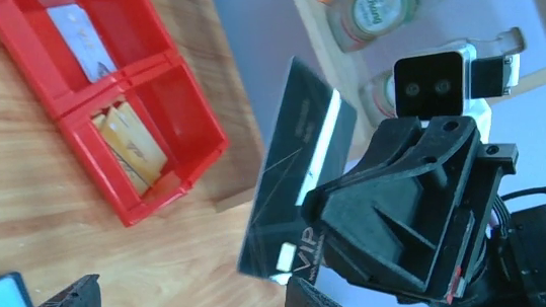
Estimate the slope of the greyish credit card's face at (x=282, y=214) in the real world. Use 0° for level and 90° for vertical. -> 30 degrees
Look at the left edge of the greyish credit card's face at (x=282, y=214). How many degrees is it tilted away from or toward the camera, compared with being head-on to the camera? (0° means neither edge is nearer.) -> 42 degrees toward the camera
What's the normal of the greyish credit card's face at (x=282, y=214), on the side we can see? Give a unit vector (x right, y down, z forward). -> [0.65, -0.08, -0.75]
